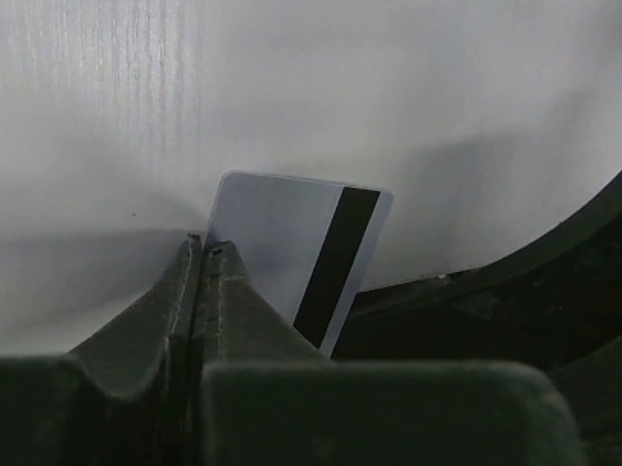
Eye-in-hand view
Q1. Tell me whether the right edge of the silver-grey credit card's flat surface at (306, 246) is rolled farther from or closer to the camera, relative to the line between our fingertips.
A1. Farther.

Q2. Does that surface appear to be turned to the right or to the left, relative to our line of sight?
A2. Right.

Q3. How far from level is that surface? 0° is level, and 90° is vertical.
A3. 1 degree.

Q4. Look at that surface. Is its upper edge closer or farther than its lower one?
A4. Closer.

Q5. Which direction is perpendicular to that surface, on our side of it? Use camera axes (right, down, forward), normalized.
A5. [0.47, 0.48, -0.74]

